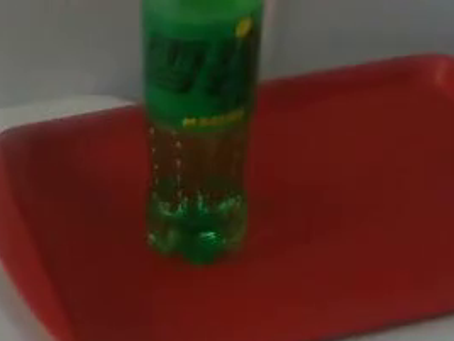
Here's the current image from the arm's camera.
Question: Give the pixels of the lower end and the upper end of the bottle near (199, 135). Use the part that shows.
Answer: (195, 262) and (203, 0)

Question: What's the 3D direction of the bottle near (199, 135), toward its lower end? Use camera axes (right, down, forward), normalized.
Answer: [-0.04, 0.75, 0.66]

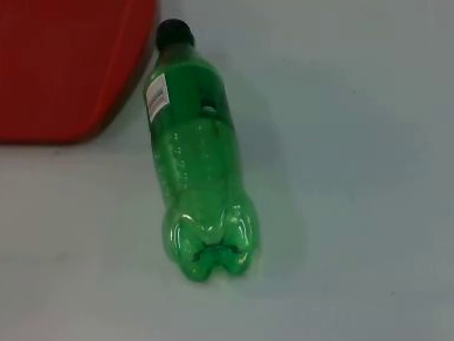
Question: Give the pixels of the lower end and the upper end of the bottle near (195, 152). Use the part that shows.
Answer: (217, 278) and (171, 19)

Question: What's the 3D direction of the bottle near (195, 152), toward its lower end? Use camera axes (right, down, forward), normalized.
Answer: [0.15, 0.78, -0.61]

